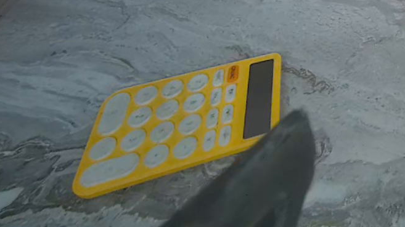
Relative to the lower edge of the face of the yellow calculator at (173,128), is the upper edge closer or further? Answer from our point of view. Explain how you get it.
Normal (right, down, forward): (-0.30, -0.53, -0.80)
Result: further
